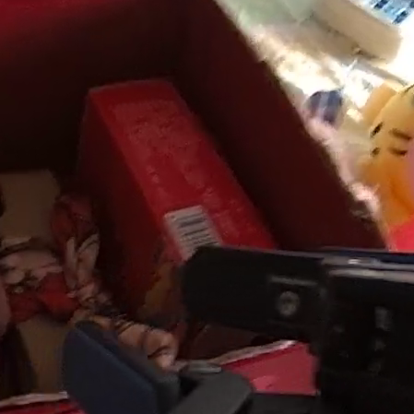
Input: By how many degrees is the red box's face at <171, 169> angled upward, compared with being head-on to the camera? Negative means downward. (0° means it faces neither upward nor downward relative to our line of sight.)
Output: 45
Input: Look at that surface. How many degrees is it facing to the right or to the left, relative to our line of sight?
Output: 14° right
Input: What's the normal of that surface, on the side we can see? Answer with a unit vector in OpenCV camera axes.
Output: x=0.22, y=-0.65, z=-0.73
